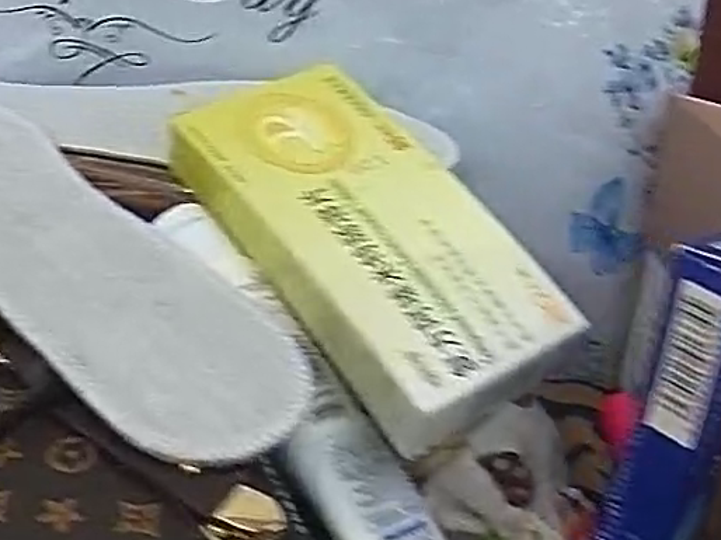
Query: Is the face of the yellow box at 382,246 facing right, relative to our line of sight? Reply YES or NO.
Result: YES
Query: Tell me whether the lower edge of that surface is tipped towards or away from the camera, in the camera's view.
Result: Towards
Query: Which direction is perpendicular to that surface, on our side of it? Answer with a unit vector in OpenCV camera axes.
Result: [0.18, -0.67, -0.72]
